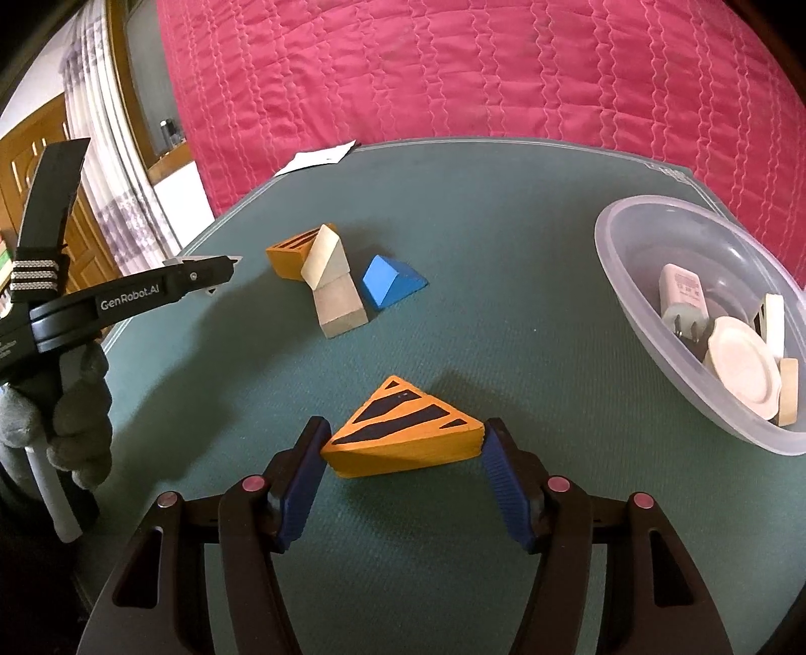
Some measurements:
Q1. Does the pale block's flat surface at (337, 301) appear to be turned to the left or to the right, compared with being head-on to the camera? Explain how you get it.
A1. Normal (right, down, forward): [-0.17, -0.65, -0.74]
Result: Left

